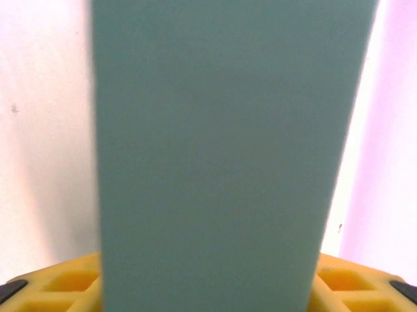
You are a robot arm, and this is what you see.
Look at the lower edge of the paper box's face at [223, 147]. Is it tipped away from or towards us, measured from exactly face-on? away
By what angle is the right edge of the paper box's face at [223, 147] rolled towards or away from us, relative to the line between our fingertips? away by 4 deg
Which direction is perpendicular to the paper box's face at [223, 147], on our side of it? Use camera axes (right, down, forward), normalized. x=0.06, y=0.24, z=-0.97
